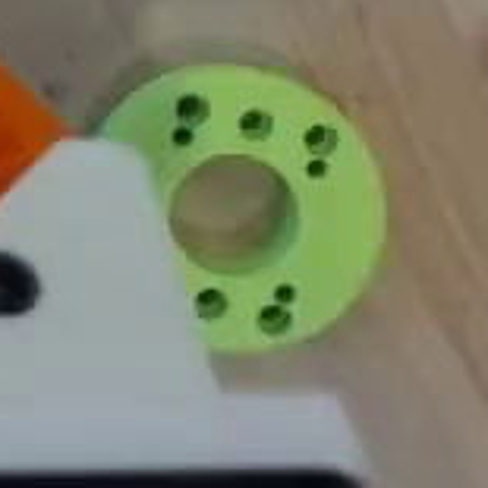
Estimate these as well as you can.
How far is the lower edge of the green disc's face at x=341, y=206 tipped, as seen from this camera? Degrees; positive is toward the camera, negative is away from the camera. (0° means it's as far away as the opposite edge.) -14
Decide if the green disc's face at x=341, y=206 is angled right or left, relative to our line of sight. Right.
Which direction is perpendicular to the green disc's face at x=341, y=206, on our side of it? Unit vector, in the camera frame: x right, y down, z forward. [0.21, 0.27, -0.94]
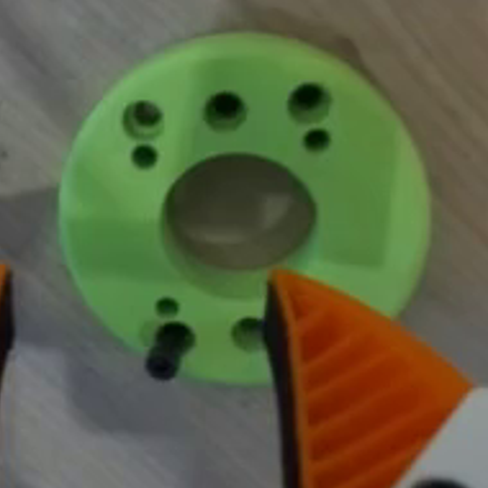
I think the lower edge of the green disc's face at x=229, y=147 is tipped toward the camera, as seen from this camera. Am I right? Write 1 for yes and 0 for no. 0
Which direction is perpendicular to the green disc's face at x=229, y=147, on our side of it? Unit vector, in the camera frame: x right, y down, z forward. [-0.02, 0.37, -0.93]
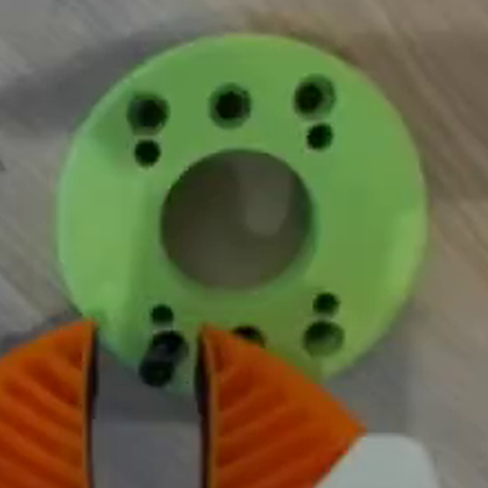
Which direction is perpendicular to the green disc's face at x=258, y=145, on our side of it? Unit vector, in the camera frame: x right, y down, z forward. [0.06, 0.13, -0.99]
